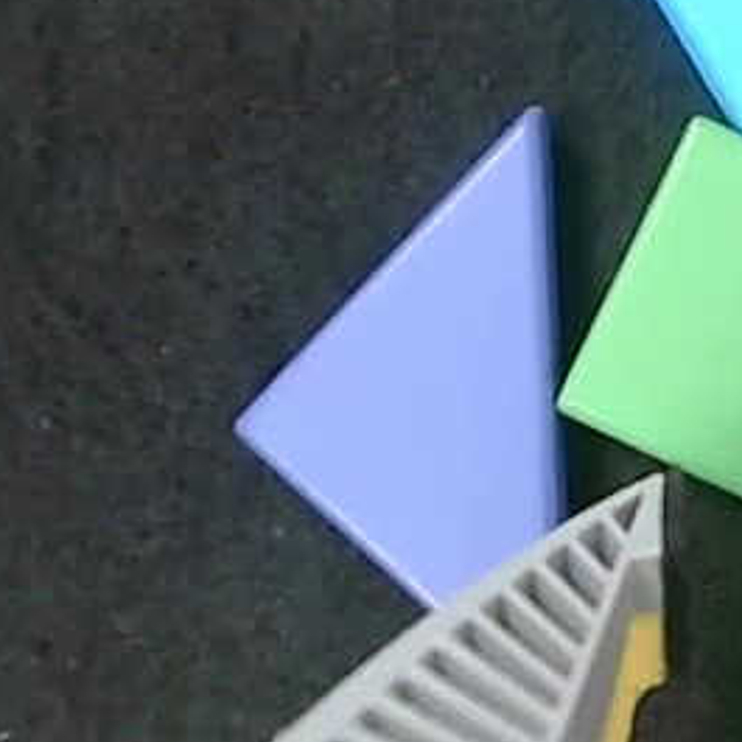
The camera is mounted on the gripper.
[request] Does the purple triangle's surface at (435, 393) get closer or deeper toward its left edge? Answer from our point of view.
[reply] Deeper.
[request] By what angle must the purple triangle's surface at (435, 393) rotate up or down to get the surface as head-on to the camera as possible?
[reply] Turn it 1° down.
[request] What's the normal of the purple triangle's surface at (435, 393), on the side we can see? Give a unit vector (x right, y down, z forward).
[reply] [-0.28, -0.03, -0.96]
